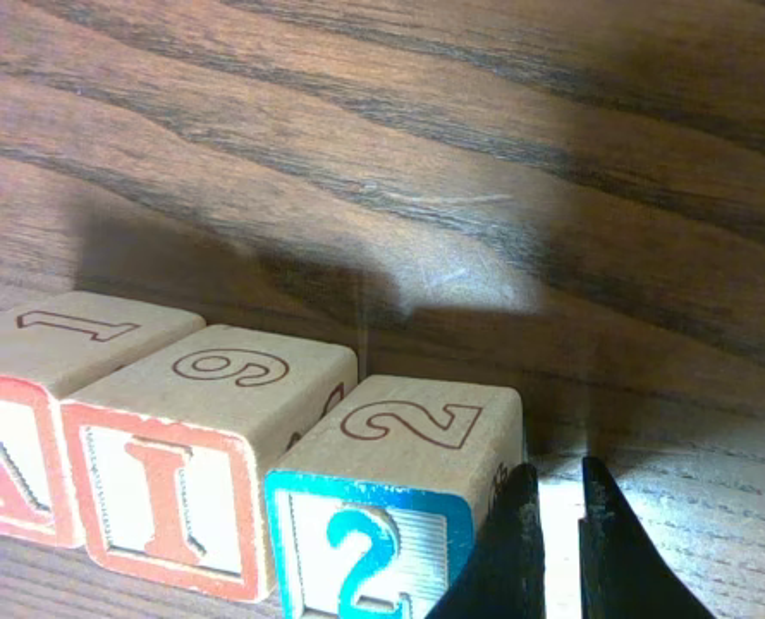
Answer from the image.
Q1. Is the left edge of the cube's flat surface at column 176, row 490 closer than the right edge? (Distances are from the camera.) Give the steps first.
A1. Normal (right, down, forward): [-0.41, 0.31, -0.85]
Result: no

